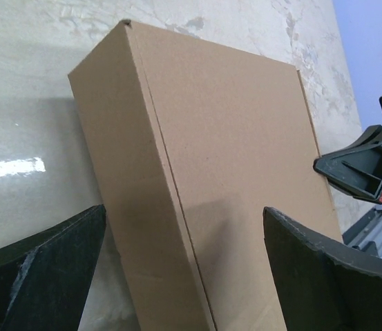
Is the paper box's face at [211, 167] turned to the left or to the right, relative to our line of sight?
to the right
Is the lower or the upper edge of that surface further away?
the upper edge
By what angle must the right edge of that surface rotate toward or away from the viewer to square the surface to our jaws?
turn it toward the viewer by 47°
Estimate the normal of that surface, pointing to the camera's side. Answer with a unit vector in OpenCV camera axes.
x=0.72, y=-0.19, z=-0.67
